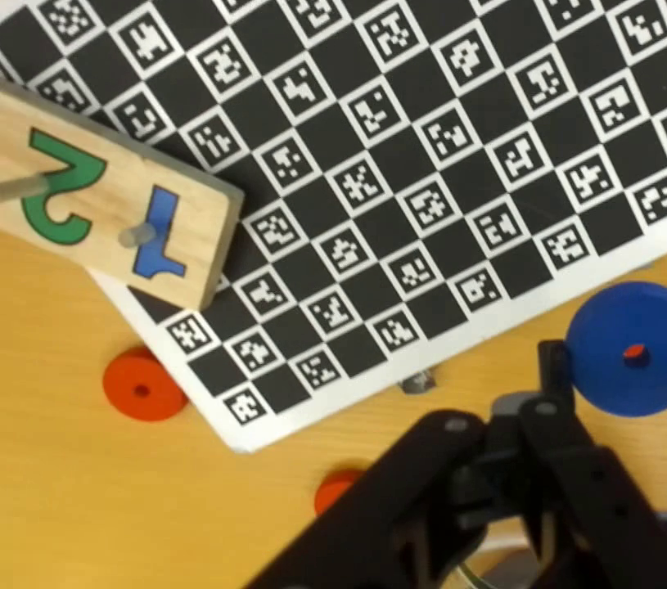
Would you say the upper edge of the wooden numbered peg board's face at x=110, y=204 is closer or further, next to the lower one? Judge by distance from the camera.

Closer

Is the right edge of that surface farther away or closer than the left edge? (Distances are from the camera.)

Closer

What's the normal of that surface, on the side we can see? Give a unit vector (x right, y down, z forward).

[-0.33, 0.37, -0.87]

